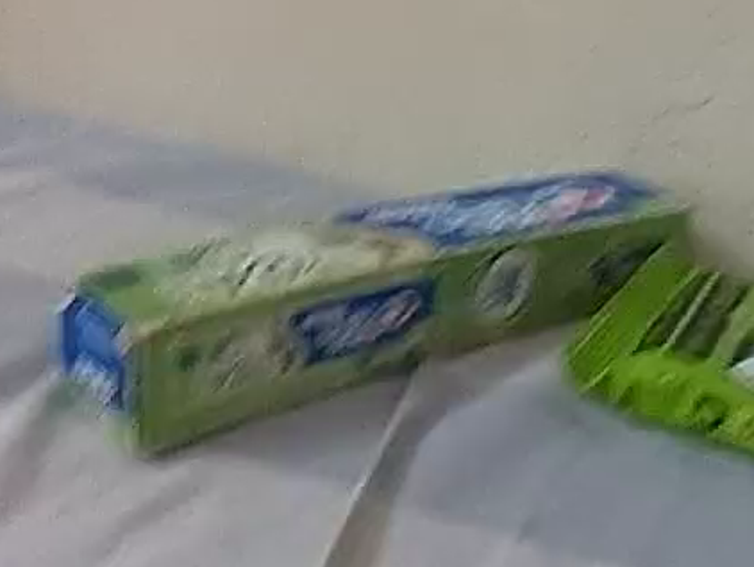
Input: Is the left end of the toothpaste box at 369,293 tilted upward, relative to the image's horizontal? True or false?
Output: false
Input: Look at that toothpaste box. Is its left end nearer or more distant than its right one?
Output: nearer
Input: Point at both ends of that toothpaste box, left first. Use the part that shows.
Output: 63,392 and 685,218
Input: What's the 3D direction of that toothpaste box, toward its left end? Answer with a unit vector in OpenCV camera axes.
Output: [-0.77, 0.17, -0.61]
